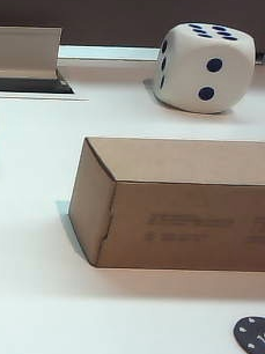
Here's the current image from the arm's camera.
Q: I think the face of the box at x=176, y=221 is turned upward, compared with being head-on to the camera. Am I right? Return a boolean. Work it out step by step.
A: Normal (right, down, forward): (0.35, 0.47, -0.81)
Result: False
